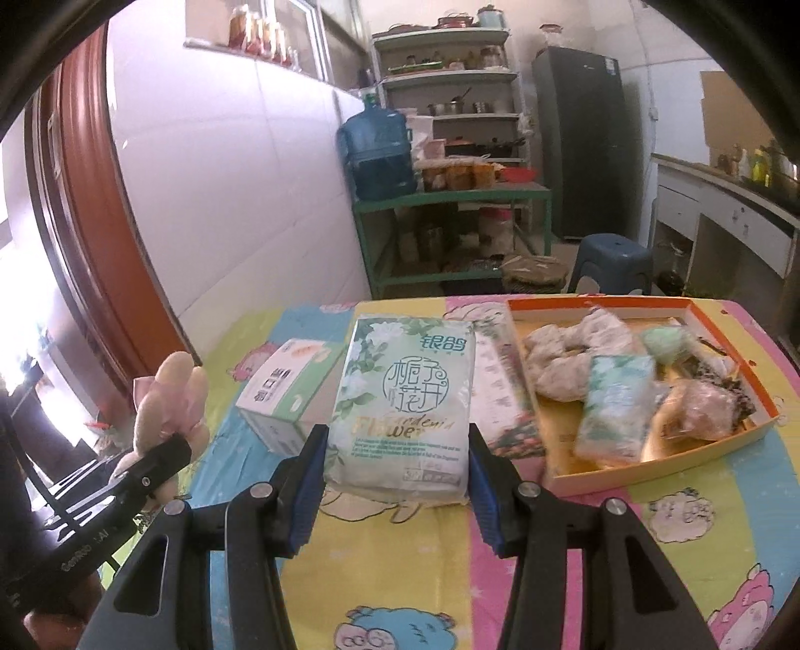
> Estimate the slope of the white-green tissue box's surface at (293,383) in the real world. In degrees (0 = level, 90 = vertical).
3 degrees
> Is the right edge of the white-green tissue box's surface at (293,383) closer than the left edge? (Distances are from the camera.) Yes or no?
yes
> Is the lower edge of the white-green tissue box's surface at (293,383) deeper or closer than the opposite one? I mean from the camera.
closer
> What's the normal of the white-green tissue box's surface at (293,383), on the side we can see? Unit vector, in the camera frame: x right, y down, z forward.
[-0.11, -0.82, -0.56]
